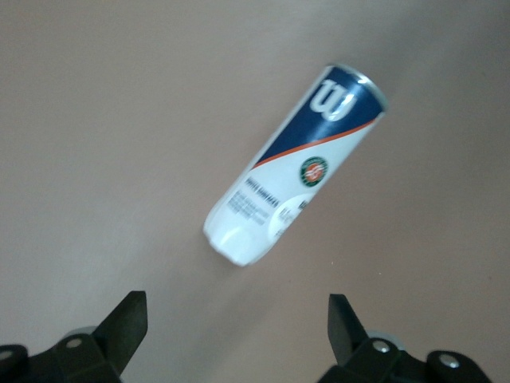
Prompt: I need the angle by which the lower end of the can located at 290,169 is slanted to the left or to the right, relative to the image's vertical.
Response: Left by 39°

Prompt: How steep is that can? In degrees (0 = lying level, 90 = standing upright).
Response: 0°

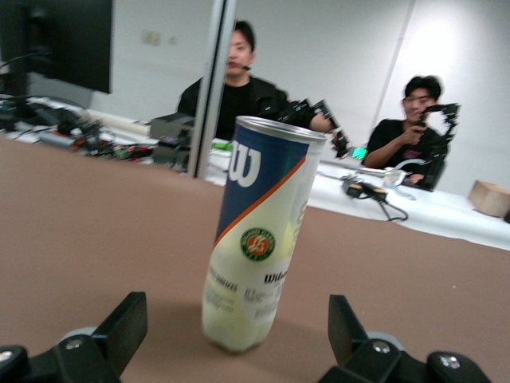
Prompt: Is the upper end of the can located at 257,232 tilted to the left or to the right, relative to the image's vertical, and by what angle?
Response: Right by 14°

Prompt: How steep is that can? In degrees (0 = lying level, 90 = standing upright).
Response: 89°

